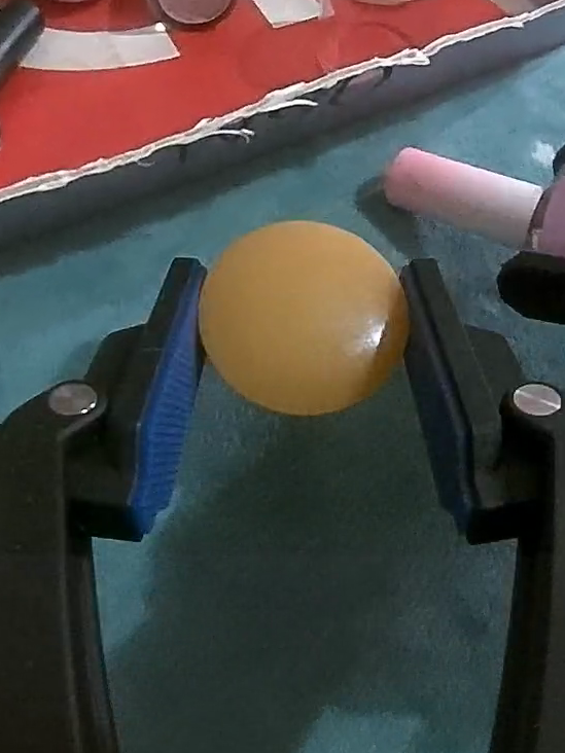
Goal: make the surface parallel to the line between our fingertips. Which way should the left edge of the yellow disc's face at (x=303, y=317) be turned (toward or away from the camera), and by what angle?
Turn it 6° away from the camera.
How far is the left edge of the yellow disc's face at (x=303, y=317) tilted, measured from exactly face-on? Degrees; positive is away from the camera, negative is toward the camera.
-8
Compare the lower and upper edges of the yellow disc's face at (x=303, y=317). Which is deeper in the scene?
Upper.
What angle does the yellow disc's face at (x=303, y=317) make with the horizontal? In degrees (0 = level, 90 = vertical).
7°.
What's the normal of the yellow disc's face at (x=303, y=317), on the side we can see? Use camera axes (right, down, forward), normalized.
[0.10, -0.16, -0.98]
